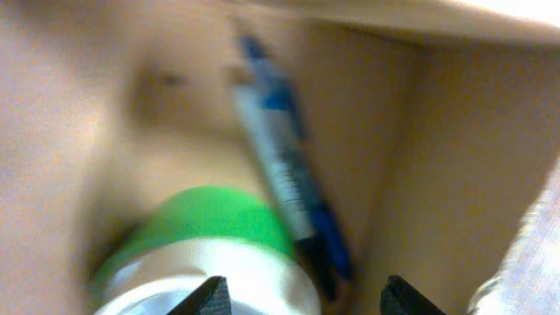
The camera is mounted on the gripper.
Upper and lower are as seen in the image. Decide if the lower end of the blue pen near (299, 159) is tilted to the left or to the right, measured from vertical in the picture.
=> To the right.
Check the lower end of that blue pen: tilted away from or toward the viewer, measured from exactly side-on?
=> Away from the viewer.
